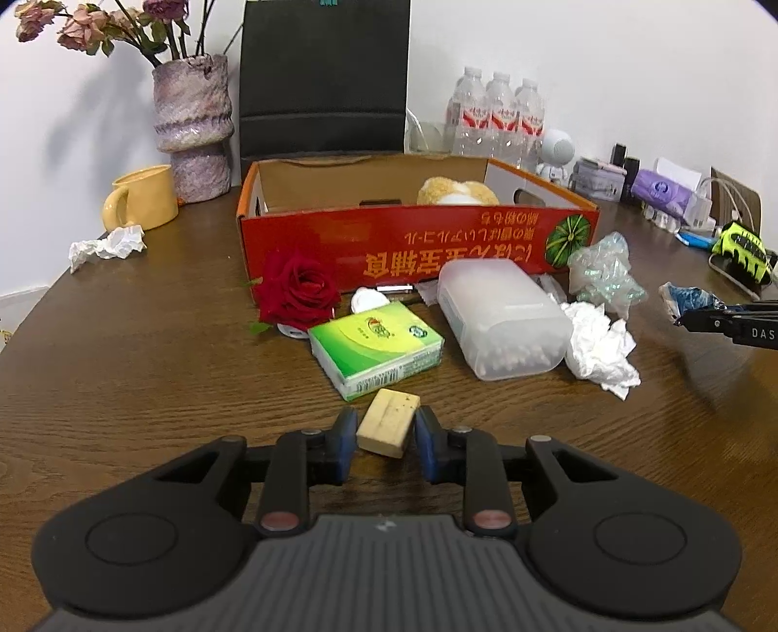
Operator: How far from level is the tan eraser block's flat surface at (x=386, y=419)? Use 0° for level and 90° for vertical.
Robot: 5°
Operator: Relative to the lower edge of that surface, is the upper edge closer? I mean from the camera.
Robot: no
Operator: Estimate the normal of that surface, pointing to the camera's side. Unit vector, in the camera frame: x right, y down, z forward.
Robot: (0.04, -0.77, -0.64)
